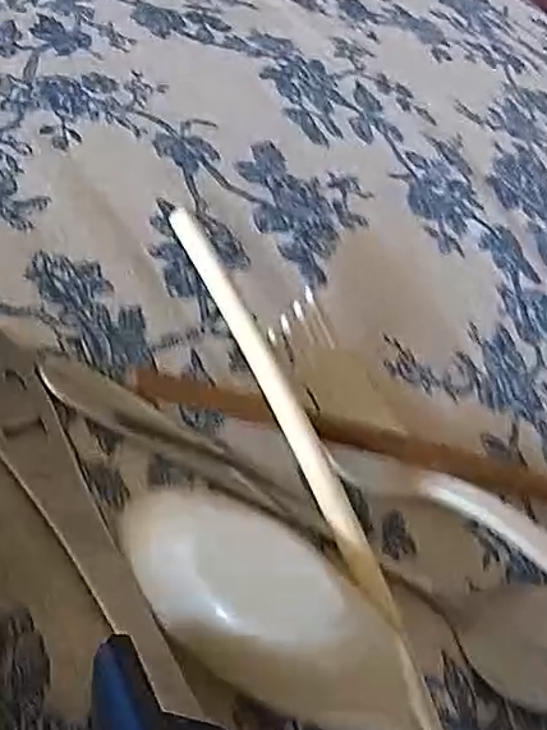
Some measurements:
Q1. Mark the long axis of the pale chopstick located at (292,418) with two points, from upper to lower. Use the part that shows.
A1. (174,209) and (393,635)

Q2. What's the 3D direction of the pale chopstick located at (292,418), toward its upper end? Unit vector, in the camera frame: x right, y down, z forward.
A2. [-0.42, -0.76, 0.49]

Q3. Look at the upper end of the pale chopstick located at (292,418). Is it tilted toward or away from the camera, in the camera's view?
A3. Away.

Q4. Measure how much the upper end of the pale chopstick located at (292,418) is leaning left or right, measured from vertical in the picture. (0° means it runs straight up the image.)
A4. Left by 27 deg.

